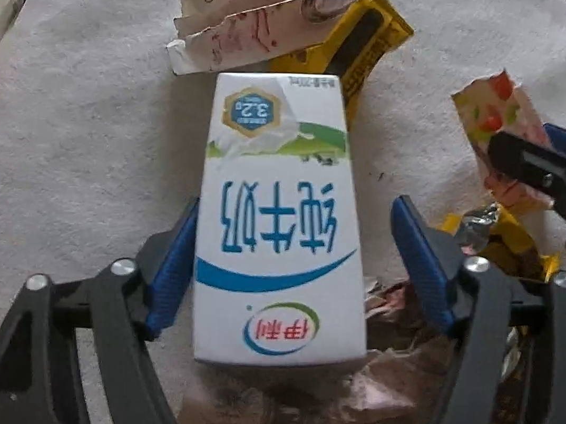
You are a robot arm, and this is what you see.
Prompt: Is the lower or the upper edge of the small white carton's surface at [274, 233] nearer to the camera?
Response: Lower

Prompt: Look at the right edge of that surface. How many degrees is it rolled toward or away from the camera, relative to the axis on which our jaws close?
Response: 3° away

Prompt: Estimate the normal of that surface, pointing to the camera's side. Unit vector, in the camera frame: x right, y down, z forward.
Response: x=0.01, y=-0.32, z=-0.95

